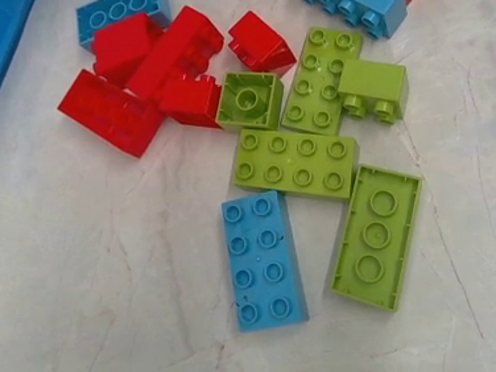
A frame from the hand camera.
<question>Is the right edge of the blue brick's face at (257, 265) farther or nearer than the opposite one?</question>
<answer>nearer</answer>
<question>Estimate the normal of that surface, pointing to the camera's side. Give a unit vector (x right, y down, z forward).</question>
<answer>x=-0.30, y=-0.17, z=-0.94</answer>
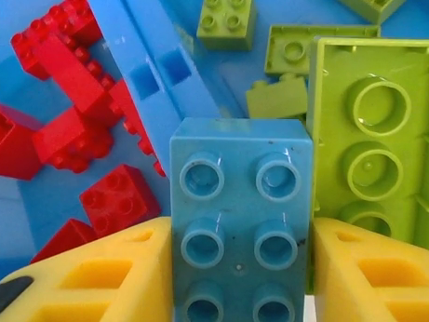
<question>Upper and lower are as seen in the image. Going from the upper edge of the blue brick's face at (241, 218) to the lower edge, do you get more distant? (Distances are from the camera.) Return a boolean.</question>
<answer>true</answer>
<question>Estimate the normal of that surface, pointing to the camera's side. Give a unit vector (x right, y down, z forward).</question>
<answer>x=-0.09, y=0.31, z=-0.95</answer>
